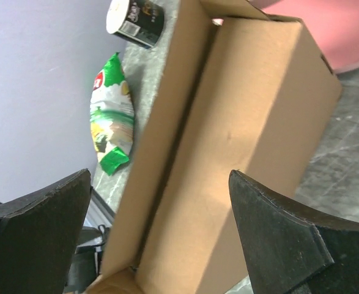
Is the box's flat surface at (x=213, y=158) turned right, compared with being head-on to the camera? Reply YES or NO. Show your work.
Normal (right, down, forward): x=-0.57, y=0.00, z=-0.82
Result: NO
